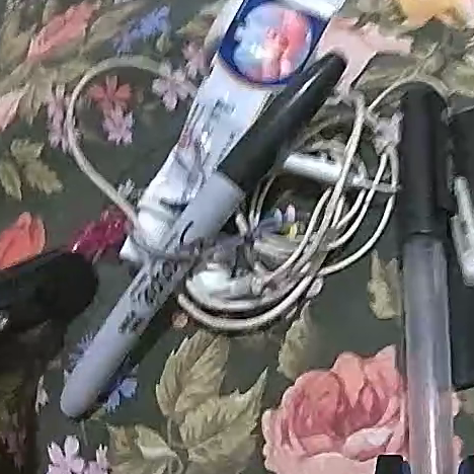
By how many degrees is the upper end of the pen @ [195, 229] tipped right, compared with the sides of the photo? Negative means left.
37
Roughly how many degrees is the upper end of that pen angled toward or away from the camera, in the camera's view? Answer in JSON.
{"direction": "toward", "degrees": 3}
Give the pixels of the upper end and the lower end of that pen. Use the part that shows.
[340, 56] and [67, 415]
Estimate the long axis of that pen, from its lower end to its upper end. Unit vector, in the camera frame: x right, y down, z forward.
(0.62, -0.79, -0.02)
